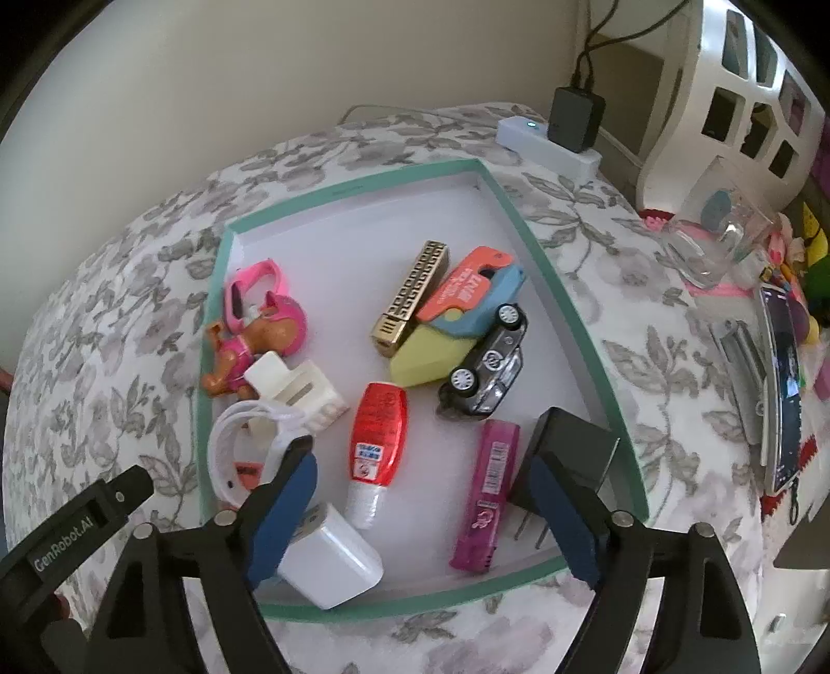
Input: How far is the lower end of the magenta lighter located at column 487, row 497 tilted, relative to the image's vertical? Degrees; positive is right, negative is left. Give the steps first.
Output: Ends: lower column 467, row 571; upper column 503, row 421
Result: -14
